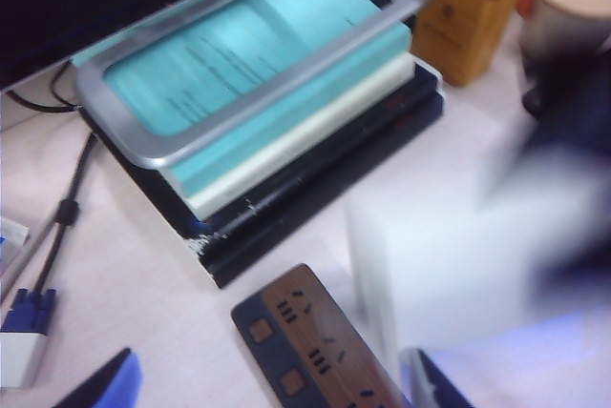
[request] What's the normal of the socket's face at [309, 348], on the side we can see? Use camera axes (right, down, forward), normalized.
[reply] [-0.04, -0.51, -0.86]
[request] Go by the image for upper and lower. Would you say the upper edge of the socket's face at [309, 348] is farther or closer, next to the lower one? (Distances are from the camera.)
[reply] Farther
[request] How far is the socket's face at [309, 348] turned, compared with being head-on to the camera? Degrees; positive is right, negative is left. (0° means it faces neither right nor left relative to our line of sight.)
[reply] -2
